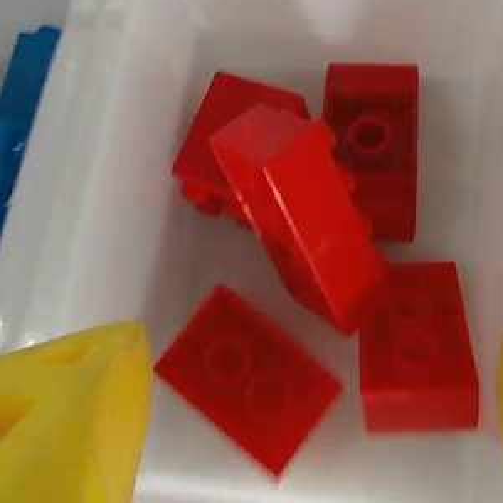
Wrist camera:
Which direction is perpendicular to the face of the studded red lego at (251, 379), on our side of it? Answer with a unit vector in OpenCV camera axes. [-0.17, -0.22, -0.96]
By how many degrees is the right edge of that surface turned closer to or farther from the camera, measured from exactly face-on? 10° closer to the camera
